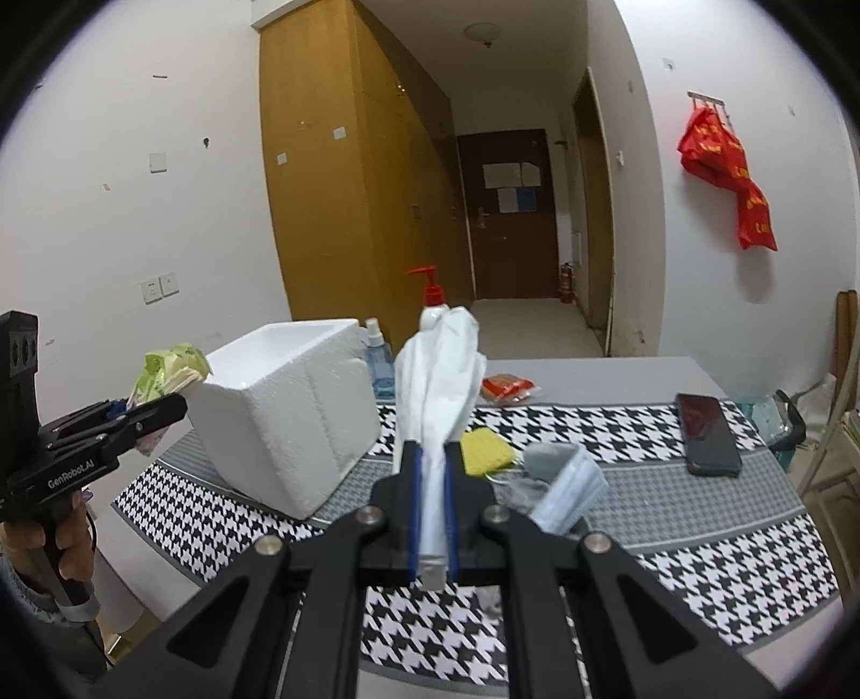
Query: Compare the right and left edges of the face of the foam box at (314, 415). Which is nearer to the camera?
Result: the left edge
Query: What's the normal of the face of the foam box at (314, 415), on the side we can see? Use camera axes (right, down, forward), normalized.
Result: (0.92, 0.02, -0.39)
